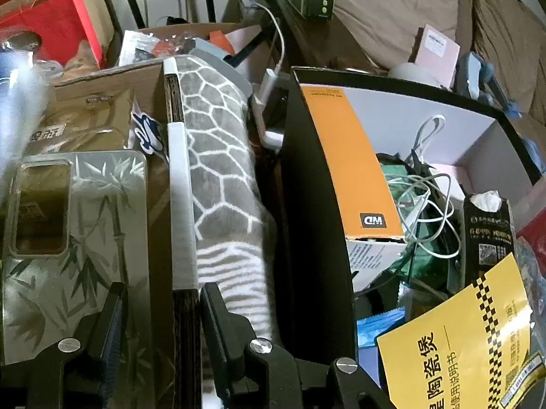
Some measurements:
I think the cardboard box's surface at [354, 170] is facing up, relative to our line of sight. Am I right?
Yes

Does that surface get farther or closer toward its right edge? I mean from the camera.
Farther

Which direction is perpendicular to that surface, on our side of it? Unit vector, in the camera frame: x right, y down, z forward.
x=0.14, y=-0.61, z=-0.78

